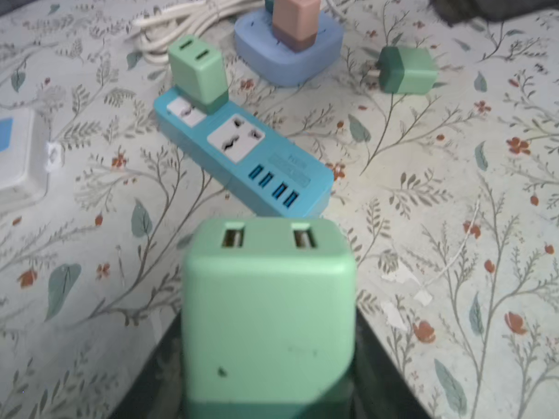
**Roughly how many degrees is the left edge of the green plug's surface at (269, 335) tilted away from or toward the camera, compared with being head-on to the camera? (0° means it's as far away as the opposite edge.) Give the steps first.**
Normal (right, down, forward): (0.07, 0.21, -0.98)
Result: 2° toward

